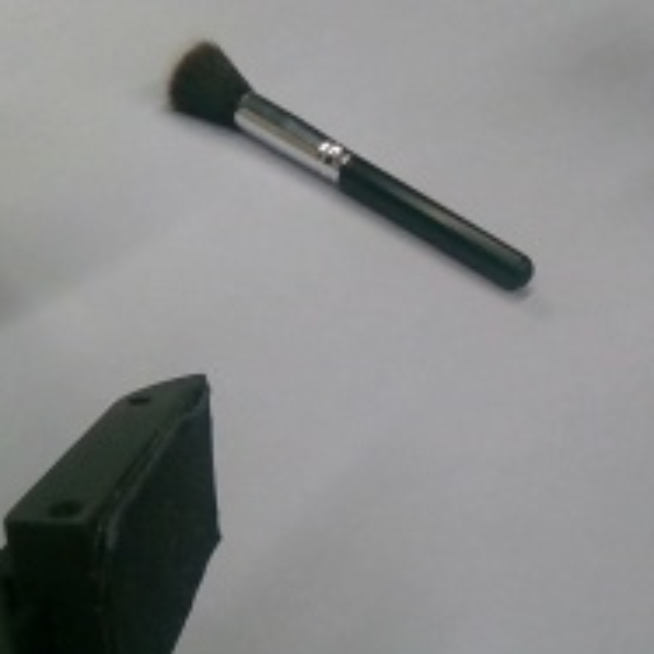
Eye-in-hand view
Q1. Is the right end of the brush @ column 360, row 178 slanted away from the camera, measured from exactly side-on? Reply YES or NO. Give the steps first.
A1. Ends: right column 528, row 279; left column 176, row 68
Axis, left to right (right, down, forward): (0.79, 0.52, -0.33)
Result: NO

